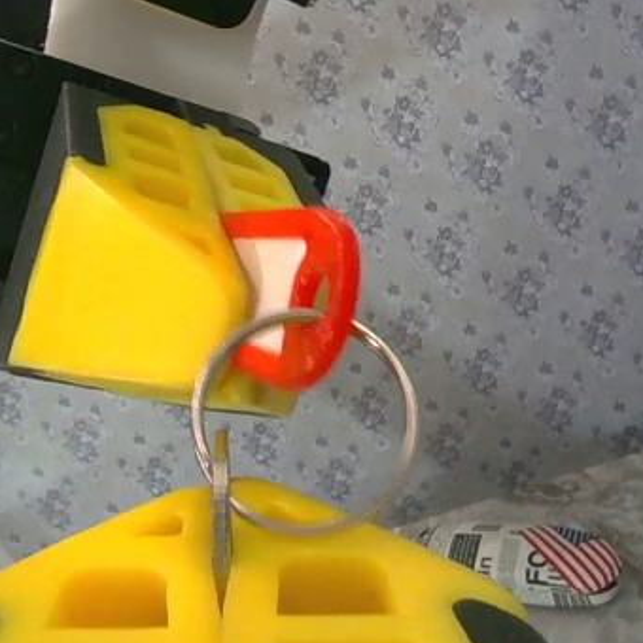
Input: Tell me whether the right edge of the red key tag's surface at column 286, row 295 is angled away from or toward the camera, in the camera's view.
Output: Toward the camera.
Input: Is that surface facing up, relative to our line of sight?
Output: Yes.
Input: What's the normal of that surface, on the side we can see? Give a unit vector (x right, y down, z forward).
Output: x=-0.83, y=-0.11, z=-0.54
